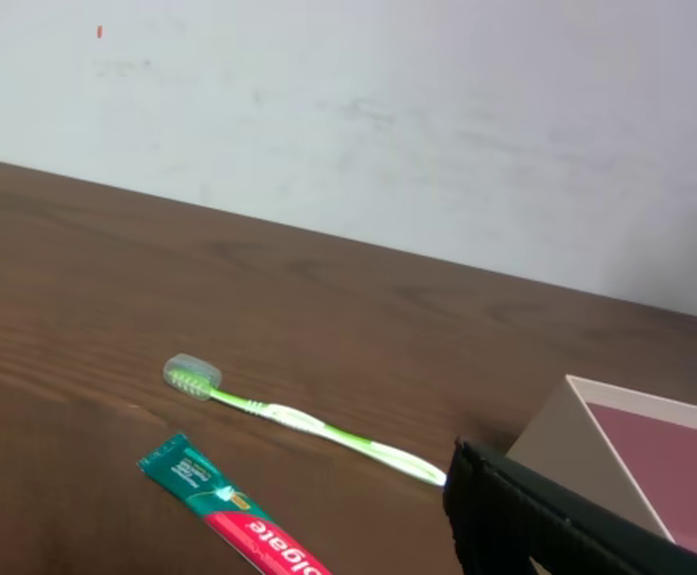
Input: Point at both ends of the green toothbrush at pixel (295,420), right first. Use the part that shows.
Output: (446,477) and (163,370)
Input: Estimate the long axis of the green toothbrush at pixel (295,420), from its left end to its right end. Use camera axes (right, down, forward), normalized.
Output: x=0.94, y=0.32, z=0.10
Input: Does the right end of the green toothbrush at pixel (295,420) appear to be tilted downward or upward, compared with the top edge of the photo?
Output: Downward
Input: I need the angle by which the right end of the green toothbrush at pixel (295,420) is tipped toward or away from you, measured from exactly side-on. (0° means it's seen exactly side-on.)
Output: Away from me by 5°
